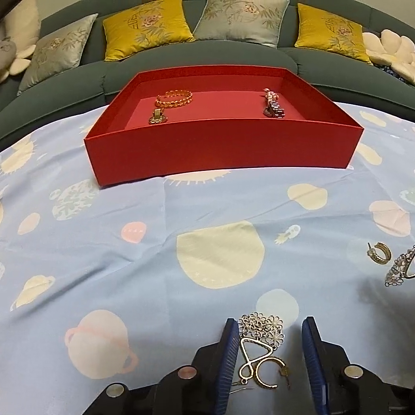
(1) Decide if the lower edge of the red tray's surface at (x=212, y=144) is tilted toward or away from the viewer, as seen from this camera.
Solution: Away
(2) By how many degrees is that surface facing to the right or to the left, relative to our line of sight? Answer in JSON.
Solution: {"direction": "right", "degrees": 6}
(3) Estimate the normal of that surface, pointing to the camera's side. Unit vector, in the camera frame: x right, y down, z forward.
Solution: [0.10, 0.70, -0.70]
